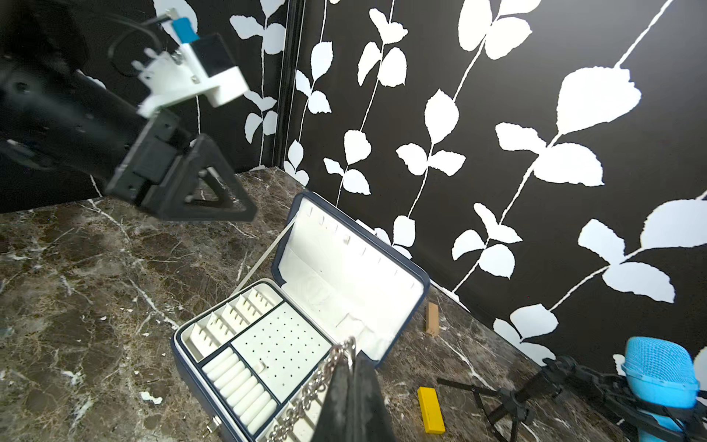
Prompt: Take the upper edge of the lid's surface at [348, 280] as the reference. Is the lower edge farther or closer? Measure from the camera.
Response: farther

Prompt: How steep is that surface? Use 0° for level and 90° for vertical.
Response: 77 degrees

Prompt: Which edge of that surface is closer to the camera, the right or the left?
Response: right

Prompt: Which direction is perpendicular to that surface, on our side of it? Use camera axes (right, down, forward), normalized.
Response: [-0.55, 0.07, -0.83]

